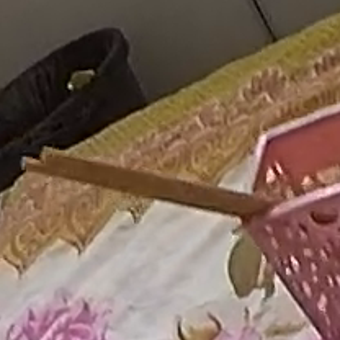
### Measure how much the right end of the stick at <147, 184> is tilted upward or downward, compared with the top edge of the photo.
downward by 13°

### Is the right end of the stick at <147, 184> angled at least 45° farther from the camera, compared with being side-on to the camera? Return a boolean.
false

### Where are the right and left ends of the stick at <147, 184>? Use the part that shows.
<269, 211> and <26, 156>

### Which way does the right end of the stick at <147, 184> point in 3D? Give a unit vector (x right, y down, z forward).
(0.86, 0.20, 0.48)

